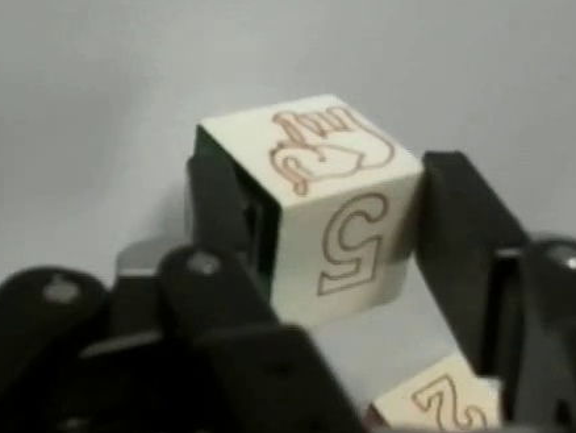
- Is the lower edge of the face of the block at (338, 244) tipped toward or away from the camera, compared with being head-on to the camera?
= Away
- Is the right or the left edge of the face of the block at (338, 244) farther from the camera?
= Right
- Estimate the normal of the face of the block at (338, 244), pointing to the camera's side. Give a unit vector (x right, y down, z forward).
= [0.50, 0.53, -0.69]
